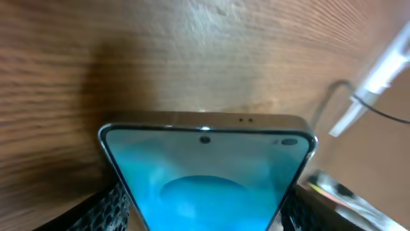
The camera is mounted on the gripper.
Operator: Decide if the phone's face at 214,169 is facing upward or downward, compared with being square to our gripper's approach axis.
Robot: Down
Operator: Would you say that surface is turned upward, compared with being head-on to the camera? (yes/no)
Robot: No
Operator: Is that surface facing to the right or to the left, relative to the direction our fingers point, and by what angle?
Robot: Left by 1°
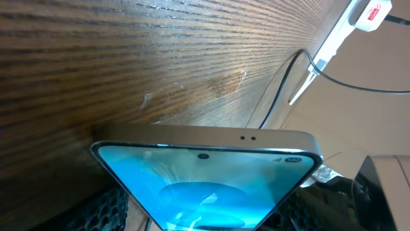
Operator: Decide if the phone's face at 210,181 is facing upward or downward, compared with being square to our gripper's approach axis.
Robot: Down
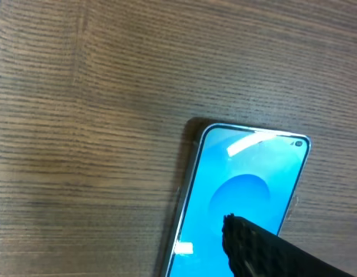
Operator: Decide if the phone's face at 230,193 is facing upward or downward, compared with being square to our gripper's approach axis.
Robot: Up
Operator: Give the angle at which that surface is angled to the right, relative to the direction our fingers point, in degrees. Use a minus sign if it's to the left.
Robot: 9
